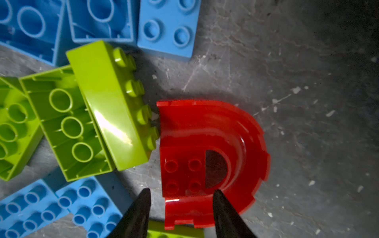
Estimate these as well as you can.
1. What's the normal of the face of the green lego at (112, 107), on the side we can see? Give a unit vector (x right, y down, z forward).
[0.11, 0.22, -0.97]
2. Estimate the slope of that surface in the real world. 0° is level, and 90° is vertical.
2°
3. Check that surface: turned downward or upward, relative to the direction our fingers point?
Upward
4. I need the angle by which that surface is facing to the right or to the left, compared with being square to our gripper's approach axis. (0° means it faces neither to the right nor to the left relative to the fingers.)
To the right by 3°
